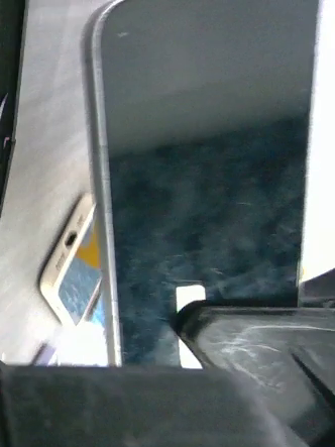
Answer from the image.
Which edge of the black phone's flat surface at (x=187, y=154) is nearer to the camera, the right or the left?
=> Left.
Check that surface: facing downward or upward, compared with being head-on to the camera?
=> Down.
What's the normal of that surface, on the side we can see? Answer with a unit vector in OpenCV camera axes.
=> (0.49, 0.31, -0.81)
